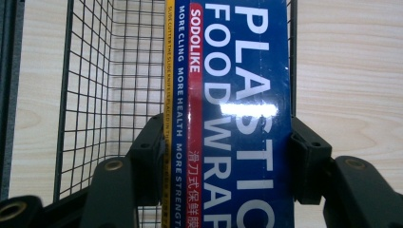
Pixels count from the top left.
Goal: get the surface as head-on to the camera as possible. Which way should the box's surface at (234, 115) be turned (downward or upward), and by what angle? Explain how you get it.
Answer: Normal (right, down, forward): (0.12, -0.13, -0.98)
Result: turn it downward by 8°
